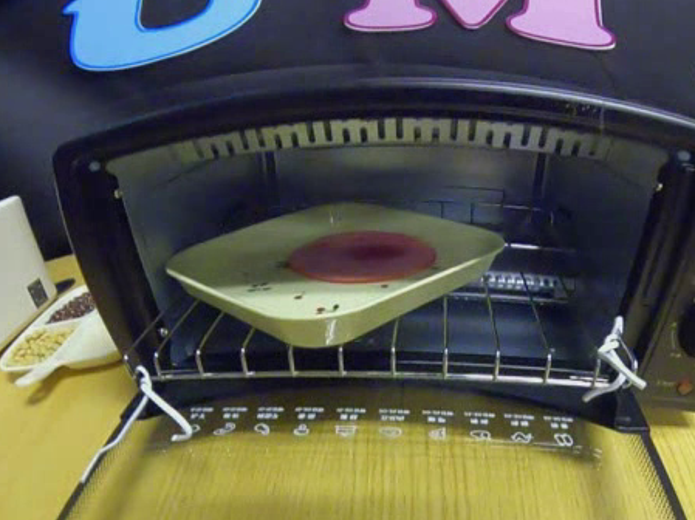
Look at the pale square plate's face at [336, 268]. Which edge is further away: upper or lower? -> Upper.
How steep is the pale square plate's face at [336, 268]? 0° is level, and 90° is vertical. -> 6 degrees.
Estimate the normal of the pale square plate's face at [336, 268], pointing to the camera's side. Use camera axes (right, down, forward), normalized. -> [-0.02, -0.89, -0.46]
